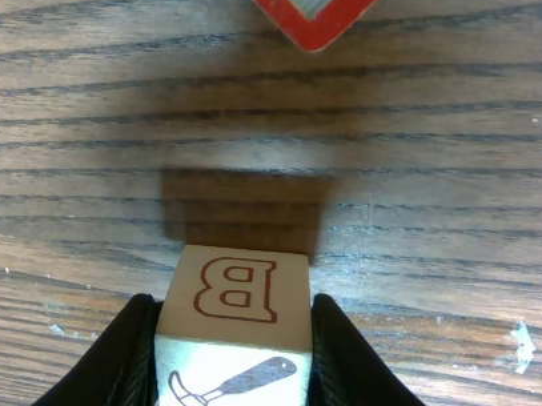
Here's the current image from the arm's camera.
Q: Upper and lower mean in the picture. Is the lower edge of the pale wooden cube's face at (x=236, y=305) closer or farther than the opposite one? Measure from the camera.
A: closer
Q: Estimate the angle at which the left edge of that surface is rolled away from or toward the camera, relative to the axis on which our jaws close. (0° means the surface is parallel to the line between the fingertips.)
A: 2° toward the camera
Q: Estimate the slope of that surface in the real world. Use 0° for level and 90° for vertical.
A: 87°
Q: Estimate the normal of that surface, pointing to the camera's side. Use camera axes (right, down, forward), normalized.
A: [0.09, -0.88, -0.47]
